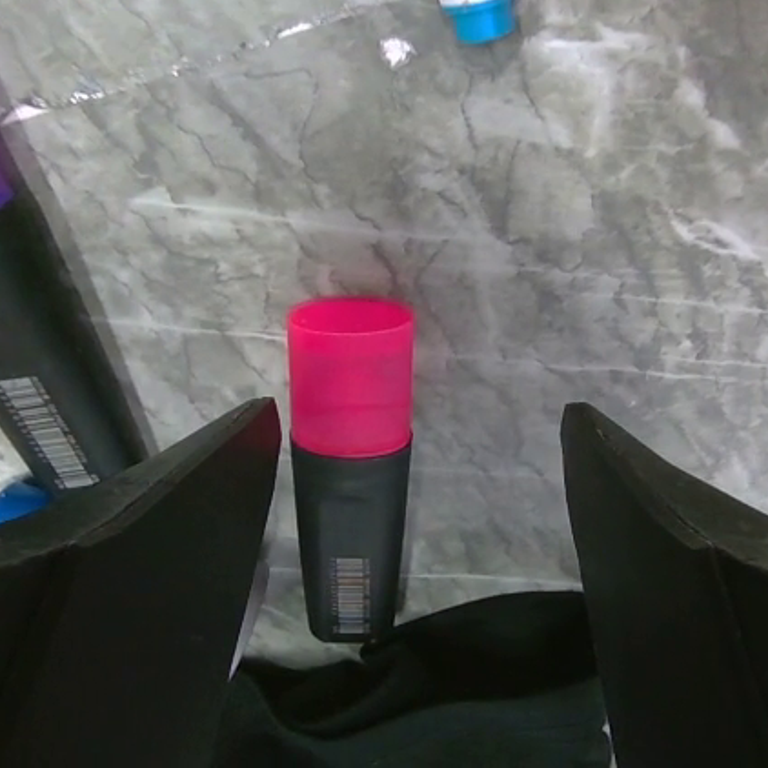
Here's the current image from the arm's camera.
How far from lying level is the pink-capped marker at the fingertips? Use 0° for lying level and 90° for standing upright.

2°

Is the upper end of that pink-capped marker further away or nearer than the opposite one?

nearer

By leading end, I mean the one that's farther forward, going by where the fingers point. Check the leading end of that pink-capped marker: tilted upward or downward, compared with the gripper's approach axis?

up

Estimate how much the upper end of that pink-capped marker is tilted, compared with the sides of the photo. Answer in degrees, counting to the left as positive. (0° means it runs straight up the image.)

0

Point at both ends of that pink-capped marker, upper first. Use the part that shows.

<350, 297> and <352, 644>

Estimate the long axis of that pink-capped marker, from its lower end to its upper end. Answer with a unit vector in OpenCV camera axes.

(0.02, -0.80, -0.60)

